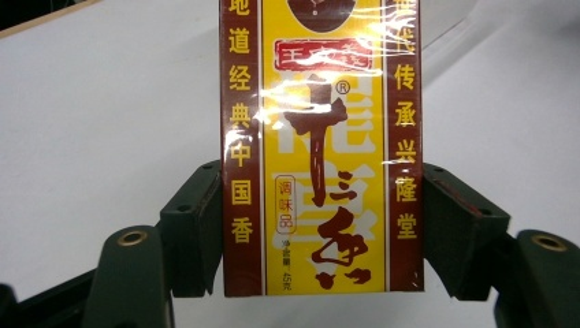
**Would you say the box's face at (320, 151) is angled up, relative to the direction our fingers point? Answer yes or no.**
Yes

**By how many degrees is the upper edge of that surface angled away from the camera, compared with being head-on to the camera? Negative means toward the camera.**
4

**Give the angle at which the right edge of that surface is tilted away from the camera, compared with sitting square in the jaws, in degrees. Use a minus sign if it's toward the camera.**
0

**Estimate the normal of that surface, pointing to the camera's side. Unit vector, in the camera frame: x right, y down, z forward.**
x=0.00, y=-0.02, z=-1.00

